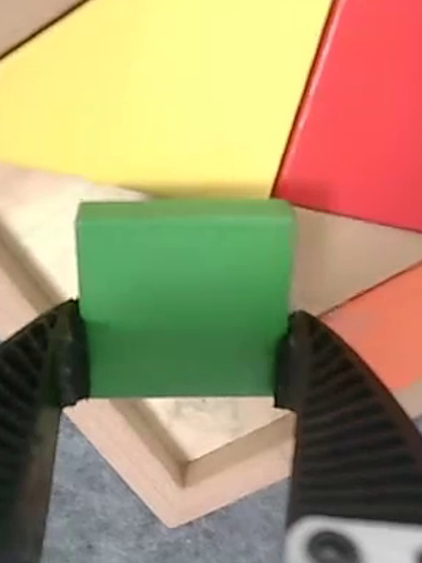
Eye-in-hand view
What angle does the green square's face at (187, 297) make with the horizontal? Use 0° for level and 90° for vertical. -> 3 degrees.
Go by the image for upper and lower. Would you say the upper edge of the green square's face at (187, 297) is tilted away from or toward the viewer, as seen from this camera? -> Toward.
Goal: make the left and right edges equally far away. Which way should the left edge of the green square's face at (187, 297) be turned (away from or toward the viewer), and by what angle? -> Turn it 1 degree away from the viewer.
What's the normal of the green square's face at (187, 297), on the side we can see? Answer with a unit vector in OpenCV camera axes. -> [0.04, 0.45, -0.89]
